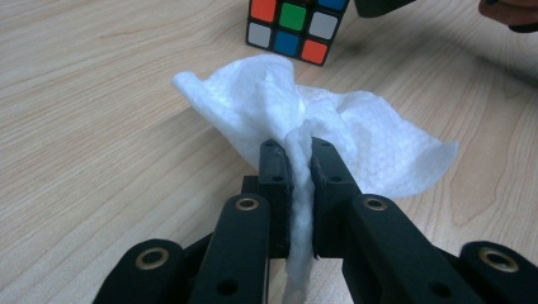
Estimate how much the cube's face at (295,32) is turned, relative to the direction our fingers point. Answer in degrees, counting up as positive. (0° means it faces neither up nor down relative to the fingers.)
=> -33
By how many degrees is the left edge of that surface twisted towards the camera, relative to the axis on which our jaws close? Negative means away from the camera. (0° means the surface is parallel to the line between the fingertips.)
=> -17
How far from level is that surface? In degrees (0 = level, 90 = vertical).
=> 89 degrees
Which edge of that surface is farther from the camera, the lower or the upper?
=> The lower edge
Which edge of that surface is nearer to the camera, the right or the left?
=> The right edge
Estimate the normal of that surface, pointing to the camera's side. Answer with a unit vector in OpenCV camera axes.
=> [-0.30, 0.74, -0.59]
